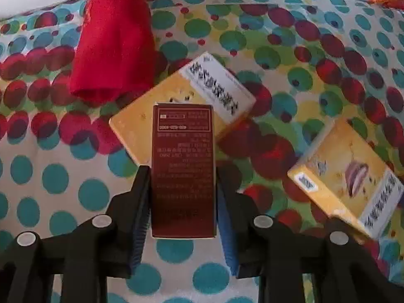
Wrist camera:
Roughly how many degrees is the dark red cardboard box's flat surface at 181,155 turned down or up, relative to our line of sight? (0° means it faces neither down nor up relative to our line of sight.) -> 10 degrees up
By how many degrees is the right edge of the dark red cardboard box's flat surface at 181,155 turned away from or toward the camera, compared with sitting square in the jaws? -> 3 degrees toward the camera
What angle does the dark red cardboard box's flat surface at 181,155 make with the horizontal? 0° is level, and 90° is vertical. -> 3 degrees
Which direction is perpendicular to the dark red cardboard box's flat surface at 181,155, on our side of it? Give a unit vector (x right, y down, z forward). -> (0.05, -0.18, -0.98)
